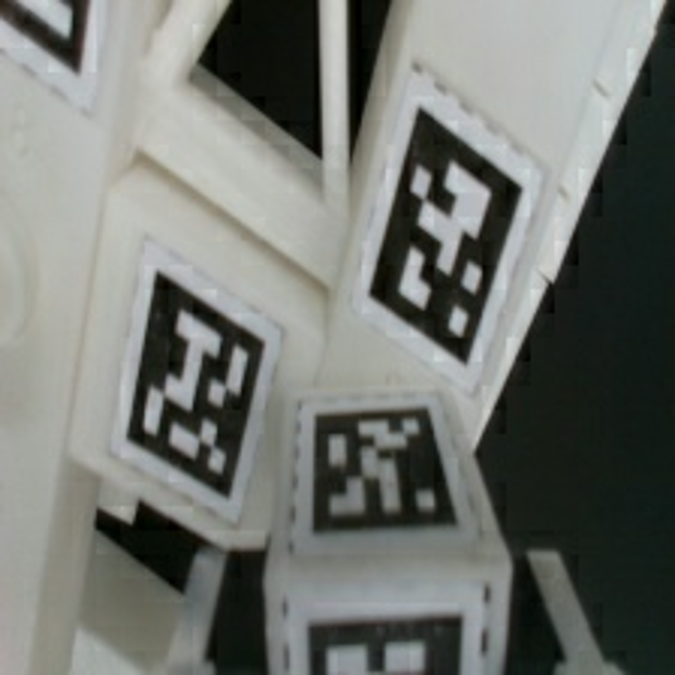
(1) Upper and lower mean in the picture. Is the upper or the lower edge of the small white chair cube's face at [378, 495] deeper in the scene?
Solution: The upper edge
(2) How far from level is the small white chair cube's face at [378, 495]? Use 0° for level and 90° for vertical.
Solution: 86 degrees
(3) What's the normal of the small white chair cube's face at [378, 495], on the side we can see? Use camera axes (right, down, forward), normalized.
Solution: x=-0.02, y=-0.90, z=-0.44
